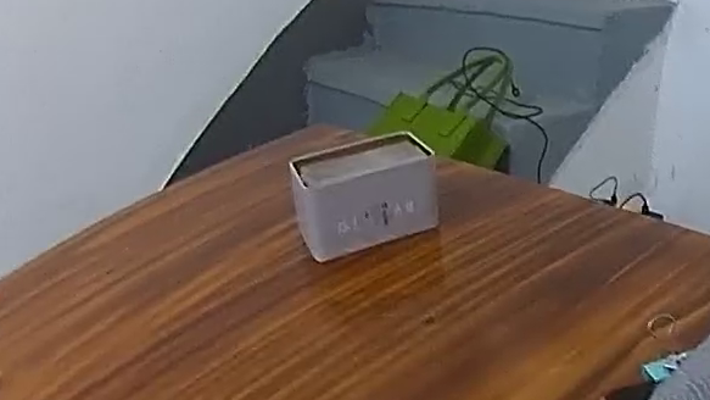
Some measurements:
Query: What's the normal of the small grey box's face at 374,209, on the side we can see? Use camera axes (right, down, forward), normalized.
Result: (0.25, 0.27, -0.93)
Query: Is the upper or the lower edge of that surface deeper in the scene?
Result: lower
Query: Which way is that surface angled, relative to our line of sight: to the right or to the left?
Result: right
